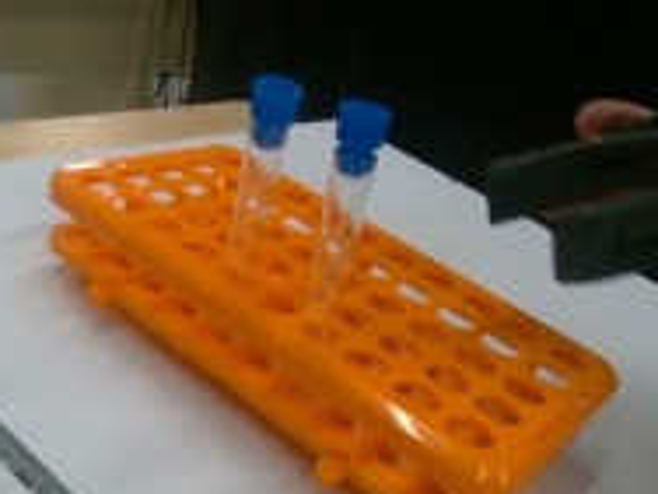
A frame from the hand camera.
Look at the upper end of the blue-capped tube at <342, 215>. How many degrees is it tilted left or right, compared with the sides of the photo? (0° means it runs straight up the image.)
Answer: 13 degrees right.
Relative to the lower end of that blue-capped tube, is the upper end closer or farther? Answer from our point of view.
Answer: Closer.
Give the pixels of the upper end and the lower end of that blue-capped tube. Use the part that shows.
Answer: <368, 101> and <318, 321>
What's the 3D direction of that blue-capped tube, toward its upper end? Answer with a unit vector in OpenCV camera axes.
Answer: x=0.19, y=-0.87, z=-0.45
